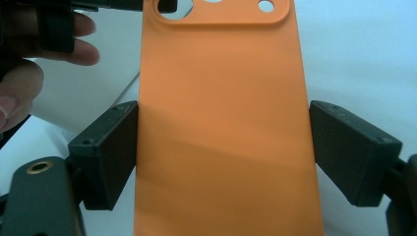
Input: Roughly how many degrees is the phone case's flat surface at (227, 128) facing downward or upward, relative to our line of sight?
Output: 8° upward
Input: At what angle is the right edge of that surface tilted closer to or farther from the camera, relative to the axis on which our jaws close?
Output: 1° closer to the camera
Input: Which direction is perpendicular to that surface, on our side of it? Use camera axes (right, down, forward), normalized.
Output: (-0.02, -0.18, -0.98)
